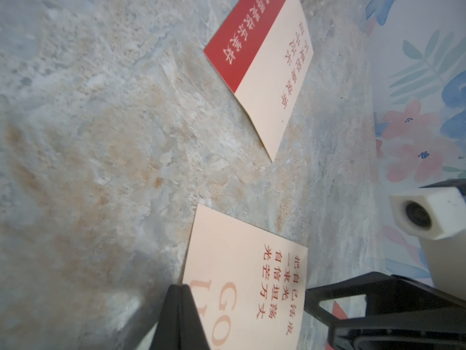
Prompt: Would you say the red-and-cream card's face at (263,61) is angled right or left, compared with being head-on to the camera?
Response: Right

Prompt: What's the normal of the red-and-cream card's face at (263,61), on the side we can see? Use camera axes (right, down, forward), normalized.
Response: (0.78, -0.04, -0.63)

